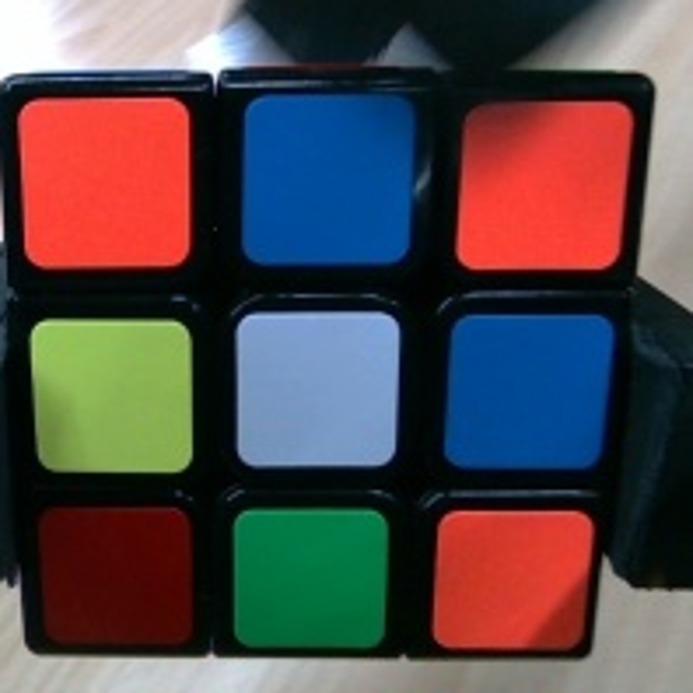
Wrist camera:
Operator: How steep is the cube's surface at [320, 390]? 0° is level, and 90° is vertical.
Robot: 61°
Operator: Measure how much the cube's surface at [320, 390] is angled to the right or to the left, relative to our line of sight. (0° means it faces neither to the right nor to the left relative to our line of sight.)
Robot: 5° right
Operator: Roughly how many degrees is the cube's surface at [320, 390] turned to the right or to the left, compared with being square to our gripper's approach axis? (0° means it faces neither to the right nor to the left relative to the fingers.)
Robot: 3° left
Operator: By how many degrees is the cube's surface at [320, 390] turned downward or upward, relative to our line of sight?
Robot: 21° down
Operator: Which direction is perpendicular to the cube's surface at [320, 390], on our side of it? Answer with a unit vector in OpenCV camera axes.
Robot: [0.12, 0.31, -0.94]
